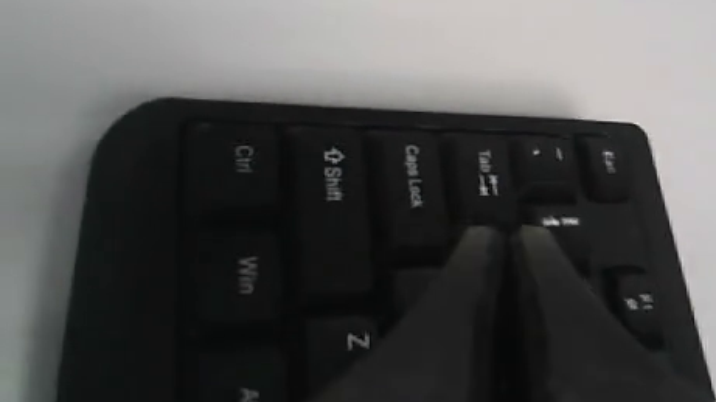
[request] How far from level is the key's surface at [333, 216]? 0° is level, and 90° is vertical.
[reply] 2 degrees
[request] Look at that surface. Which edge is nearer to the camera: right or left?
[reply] Left
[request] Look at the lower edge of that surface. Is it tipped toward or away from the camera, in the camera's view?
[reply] Toward
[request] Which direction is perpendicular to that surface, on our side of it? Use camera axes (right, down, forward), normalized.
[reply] (0.31, -0.34, -0.89)
